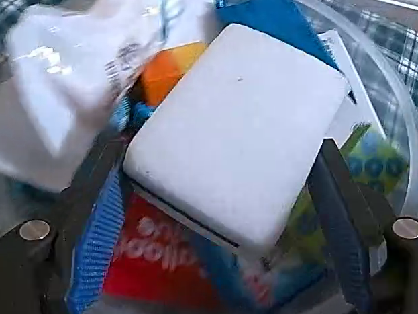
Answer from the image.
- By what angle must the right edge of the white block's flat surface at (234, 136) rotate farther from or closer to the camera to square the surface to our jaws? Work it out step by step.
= Normal (right, down, forward): [0.04, -0.38, -0.93]
Line between the fingertips: [1.00, 0.01, -0.02]
Result: turn it closer to the camera by 3 degrees
